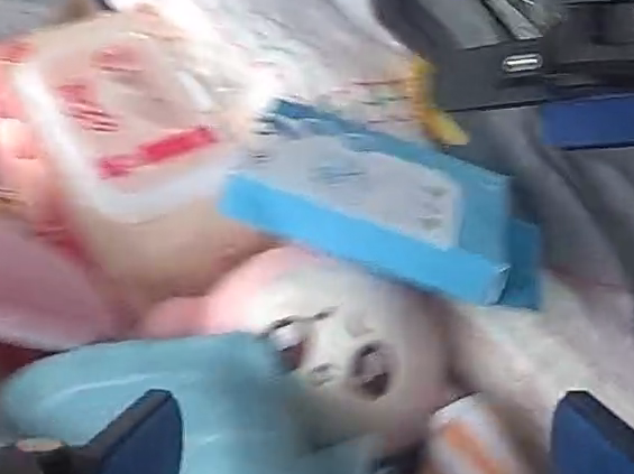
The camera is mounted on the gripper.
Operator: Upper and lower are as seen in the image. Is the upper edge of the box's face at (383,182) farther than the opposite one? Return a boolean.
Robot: true
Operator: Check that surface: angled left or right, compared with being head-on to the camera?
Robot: right
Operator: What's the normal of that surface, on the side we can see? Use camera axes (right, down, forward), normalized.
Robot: (0.25, -0.78, -0.57)
